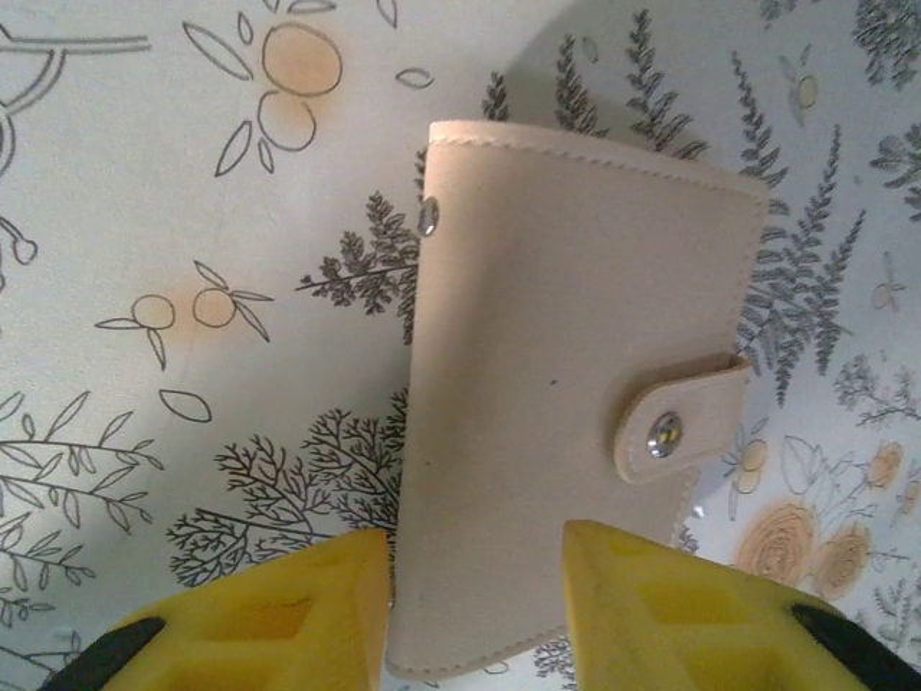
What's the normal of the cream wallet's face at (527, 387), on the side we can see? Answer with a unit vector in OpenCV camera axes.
[0.37, 0.29, -0.88]
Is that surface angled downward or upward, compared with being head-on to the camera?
Down
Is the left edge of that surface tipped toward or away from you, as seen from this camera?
Toward
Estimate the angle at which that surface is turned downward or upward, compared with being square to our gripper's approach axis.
7 degrees up
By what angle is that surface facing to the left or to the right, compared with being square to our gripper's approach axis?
22 degrees right
